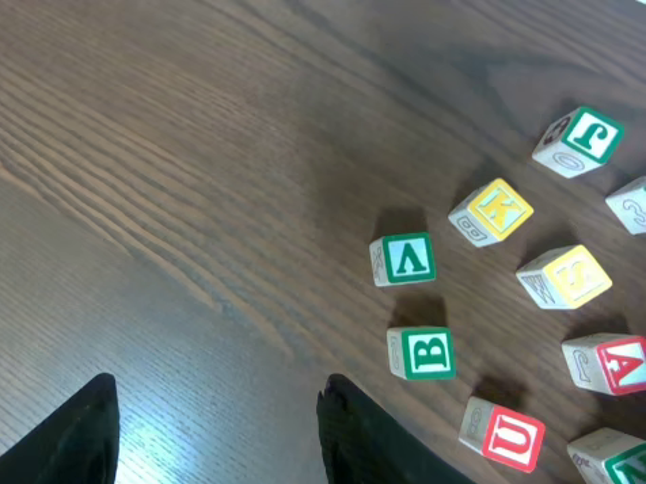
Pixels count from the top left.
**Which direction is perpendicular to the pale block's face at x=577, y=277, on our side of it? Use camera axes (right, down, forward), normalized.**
(0.10, -0.13, -0.99)

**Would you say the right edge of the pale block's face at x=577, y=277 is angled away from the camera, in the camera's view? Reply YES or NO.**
YES

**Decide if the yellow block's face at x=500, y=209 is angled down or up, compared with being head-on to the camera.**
Up.

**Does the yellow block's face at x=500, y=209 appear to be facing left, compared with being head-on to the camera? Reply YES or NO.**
NO

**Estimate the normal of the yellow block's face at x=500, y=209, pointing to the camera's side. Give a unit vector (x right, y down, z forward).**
(0.13, -0.14, -0.98)

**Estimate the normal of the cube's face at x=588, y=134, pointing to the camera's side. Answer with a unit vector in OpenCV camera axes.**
(0.12, -0.15, -0.98)

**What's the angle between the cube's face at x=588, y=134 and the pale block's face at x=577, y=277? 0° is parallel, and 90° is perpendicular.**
2°.

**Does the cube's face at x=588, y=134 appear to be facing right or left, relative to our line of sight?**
Right.

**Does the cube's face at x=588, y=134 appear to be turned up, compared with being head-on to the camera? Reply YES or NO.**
YES

